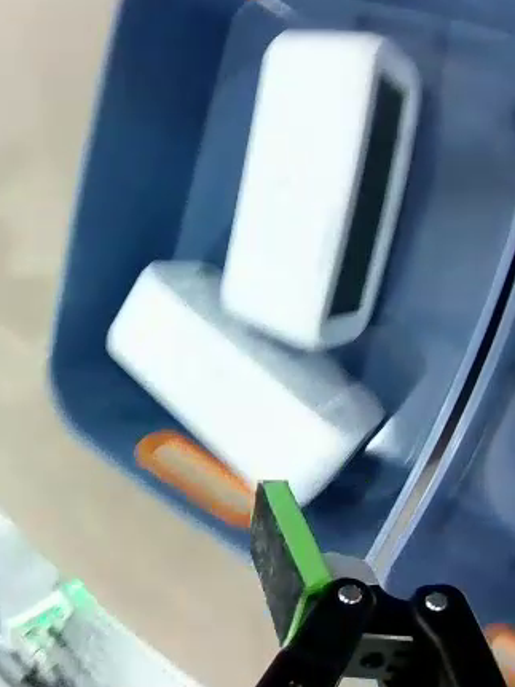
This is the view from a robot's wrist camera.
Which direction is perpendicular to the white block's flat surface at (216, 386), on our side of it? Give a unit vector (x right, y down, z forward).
x=-0.48, y=0.12, z=-0.87
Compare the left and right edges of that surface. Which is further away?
the left edge
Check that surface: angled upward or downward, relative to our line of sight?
downward
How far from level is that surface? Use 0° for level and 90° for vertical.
3 degrees
